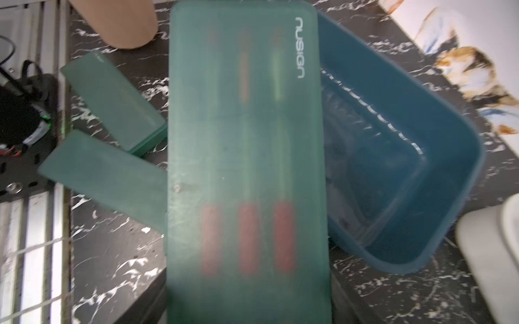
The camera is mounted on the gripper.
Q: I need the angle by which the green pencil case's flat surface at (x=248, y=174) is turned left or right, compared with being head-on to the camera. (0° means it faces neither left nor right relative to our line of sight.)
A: Right by 2°
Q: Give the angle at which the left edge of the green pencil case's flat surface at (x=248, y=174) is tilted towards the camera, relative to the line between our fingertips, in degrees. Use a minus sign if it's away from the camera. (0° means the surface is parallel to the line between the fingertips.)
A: 4
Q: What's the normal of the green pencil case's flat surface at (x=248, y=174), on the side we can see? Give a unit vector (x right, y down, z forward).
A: (0.10, -0.14, -0.98)
